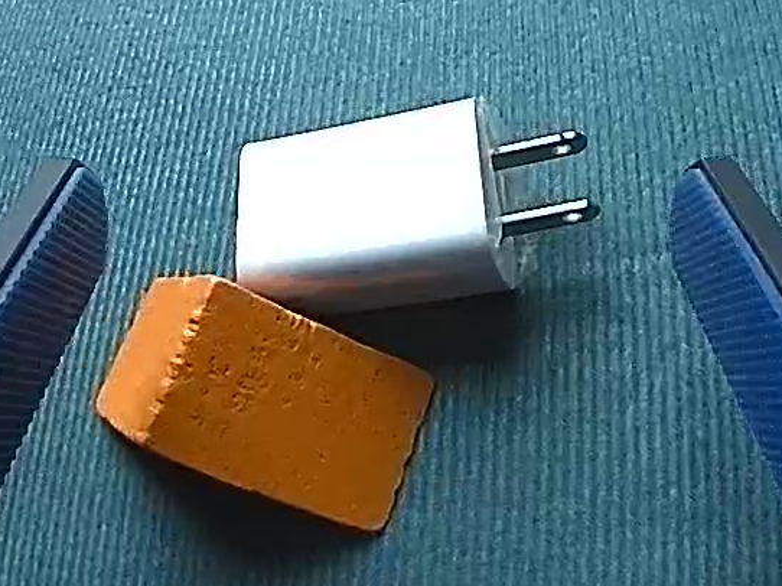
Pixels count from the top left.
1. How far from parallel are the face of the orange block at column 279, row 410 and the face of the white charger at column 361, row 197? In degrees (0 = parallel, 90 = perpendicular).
47 degrees
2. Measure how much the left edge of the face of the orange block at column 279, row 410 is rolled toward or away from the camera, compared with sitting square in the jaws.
toward the camera by 27 degrees
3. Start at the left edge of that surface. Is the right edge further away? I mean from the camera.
yes
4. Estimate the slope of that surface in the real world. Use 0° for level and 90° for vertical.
44 degrees
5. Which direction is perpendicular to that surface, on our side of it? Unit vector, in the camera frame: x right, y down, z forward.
[0.45, -0.04, -0.89]
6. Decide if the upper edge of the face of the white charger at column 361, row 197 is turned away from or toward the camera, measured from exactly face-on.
away from the camera
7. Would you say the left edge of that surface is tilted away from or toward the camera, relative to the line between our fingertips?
away from the camera
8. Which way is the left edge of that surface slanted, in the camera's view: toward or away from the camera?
away from the camera
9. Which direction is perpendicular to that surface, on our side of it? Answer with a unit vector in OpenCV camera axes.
[-0.32, -0.28, -0.91]
